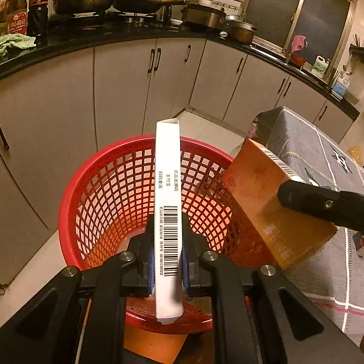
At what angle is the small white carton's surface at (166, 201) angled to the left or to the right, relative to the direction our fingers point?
8° to the right
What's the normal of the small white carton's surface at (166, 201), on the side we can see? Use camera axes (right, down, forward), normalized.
[0.20, -0.26, -0.95]
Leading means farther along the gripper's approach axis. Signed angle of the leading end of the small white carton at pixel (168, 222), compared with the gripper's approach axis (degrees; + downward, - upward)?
-56
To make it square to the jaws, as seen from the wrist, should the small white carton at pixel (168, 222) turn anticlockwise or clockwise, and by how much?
Turn it 1° clockwise
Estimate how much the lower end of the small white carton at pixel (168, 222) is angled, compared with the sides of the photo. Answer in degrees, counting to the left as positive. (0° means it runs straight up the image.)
0
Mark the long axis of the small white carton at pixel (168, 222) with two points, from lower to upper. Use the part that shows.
(168, 323) and (167, 118)
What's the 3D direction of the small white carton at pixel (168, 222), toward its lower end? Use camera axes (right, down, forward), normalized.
[0.03, 0.97, -0.26]
